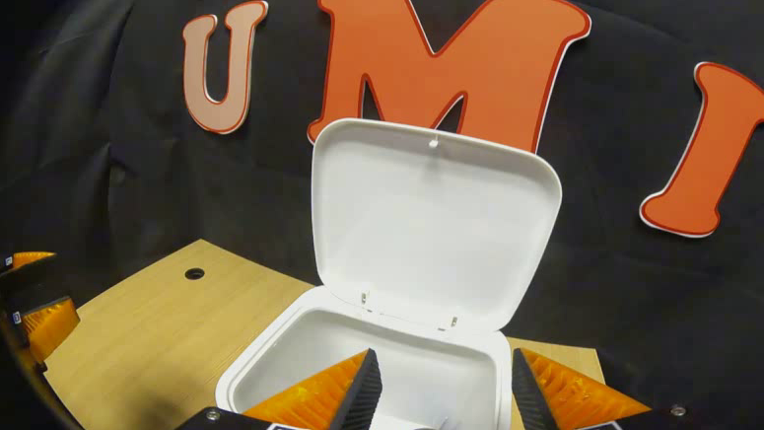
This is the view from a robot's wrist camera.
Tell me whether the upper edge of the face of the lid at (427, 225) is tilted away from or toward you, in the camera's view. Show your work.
Normal (right, down, forward): [-0.42, 0.38, -0.83]
Result: Toward
